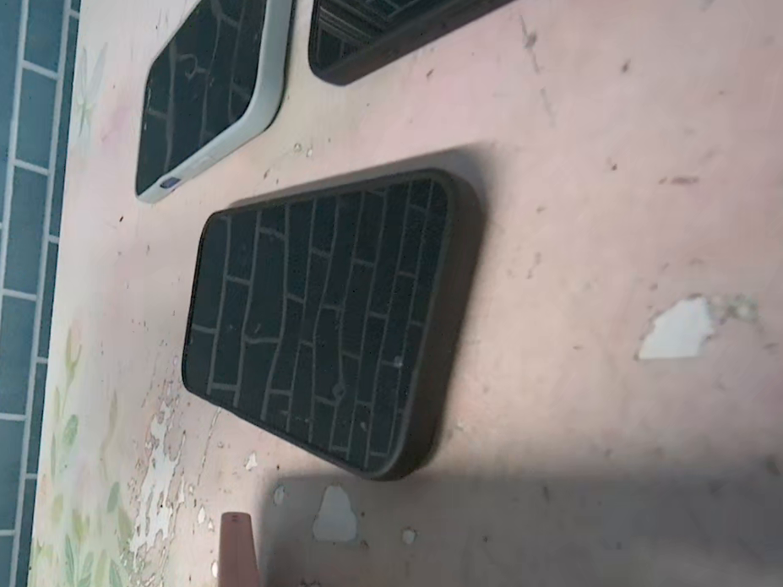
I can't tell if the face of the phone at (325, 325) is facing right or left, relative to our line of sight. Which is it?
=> left
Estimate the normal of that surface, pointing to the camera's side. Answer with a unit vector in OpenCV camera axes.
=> (-0.72, -0.20, -0.67)
